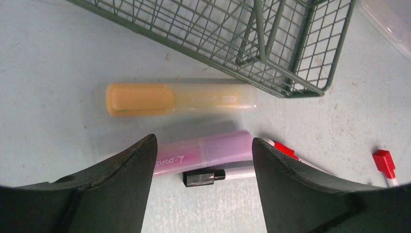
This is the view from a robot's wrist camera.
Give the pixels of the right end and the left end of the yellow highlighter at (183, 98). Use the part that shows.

(256, 97) and (106, 100)

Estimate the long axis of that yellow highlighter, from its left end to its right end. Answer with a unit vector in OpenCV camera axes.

(0.93, -0.05, 0.37)

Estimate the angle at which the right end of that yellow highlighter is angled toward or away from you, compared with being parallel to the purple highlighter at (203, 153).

9 degrees away

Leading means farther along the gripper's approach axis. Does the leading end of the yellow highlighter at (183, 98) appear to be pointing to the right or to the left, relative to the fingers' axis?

Right

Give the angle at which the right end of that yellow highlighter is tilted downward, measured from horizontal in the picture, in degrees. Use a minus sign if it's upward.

-1

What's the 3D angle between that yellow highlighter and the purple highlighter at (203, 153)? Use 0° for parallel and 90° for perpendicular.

12 degrees

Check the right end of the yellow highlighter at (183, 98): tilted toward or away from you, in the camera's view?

Away

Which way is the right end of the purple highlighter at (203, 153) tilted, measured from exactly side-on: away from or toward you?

Away

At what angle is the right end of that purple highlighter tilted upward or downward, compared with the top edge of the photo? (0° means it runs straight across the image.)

12 degrees up

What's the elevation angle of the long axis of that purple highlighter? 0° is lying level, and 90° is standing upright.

6 degrees

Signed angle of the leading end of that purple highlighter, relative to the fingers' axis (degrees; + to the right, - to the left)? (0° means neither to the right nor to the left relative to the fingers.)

75

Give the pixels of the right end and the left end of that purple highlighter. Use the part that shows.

(253, 142) and (152, 164)

